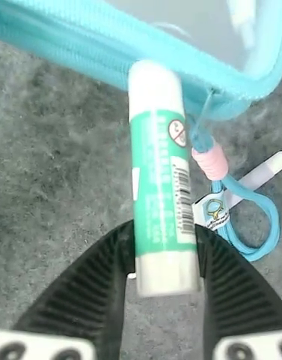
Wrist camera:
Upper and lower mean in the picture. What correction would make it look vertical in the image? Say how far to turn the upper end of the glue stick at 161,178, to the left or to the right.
Turn it right by 5 degrees.
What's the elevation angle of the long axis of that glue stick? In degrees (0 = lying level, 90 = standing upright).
33 degrees.
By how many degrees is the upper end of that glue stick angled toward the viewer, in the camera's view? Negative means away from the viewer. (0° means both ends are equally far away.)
-21
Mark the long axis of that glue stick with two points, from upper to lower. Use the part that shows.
151,60 and 170,294
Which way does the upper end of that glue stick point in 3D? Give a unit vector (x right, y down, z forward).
(-0.06, -0.94, 0.32)
